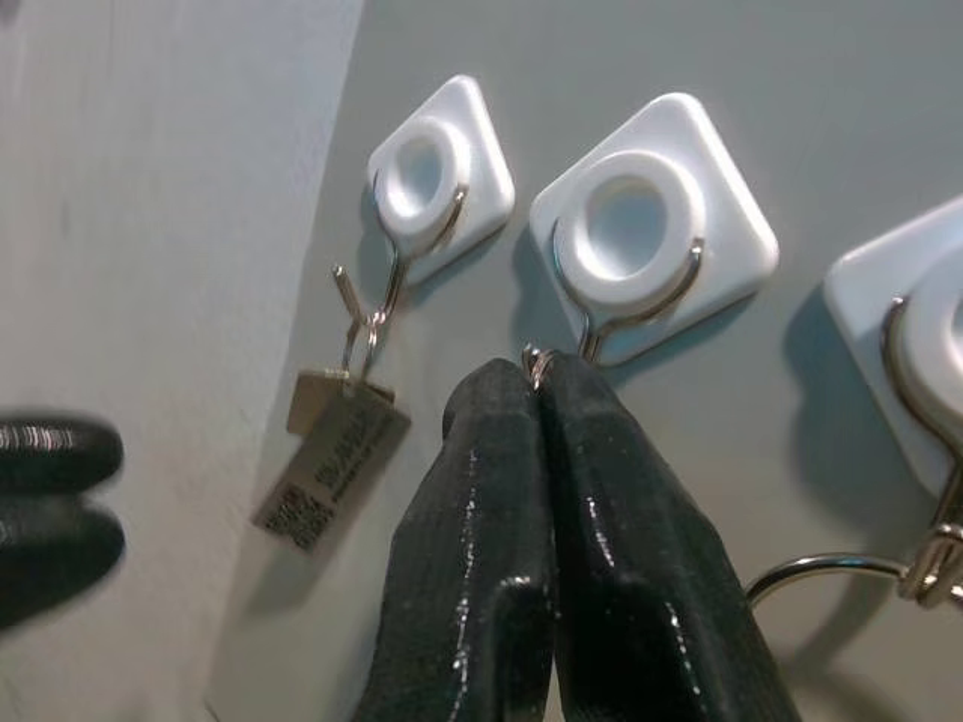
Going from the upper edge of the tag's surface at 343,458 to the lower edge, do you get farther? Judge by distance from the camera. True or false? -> True
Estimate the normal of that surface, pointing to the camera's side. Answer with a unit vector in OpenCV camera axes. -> x=-0.01, y=0.37, z=-0.93
